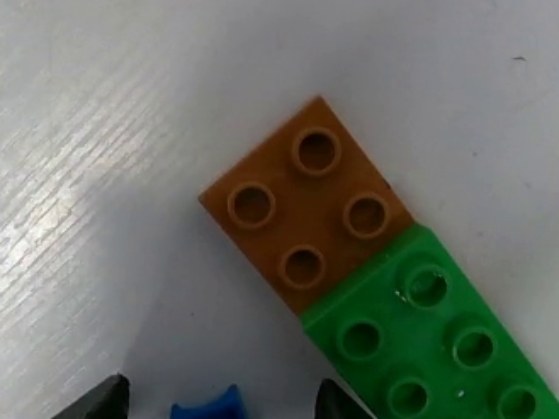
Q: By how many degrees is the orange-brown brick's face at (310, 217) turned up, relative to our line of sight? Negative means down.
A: -2
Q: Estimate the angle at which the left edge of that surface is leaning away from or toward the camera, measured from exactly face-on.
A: Toward the camera by 3 deg
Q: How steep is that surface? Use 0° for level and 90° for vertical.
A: 8 deg
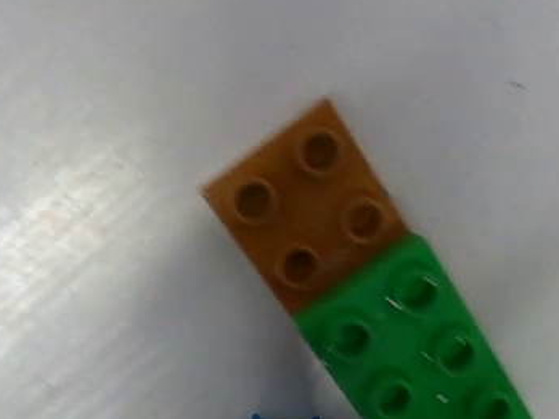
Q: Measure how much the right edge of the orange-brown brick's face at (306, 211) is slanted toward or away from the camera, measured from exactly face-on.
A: Away from the camera by 3 deg
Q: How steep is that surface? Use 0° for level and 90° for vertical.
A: 8 deg
